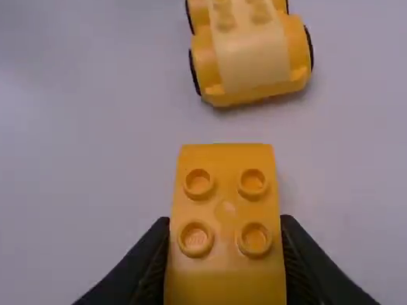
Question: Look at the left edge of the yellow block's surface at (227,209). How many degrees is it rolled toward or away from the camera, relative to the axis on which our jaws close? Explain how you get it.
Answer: Normal (right, down, forward): [-0.09, -0.49, -0.87]
Line between the fingertips: [1.00, -0.01, -0.09]
Result: 0 degrees

